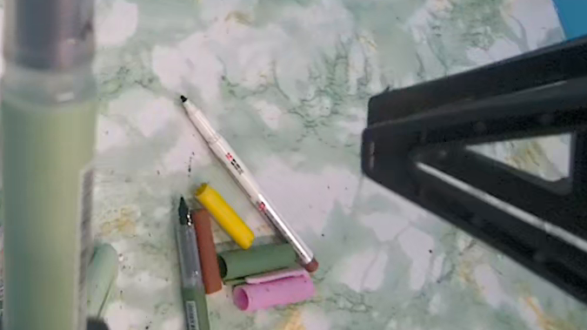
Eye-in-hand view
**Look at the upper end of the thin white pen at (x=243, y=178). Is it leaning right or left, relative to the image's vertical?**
Left

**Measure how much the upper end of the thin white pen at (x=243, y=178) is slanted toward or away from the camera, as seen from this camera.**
25° toward

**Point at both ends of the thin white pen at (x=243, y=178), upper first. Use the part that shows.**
(x=179, y=95) and (x=315, y=271)

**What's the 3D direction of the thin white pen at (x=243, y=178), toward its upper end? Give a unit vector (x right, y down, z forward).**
[-0.54, -0.72, -0.44]

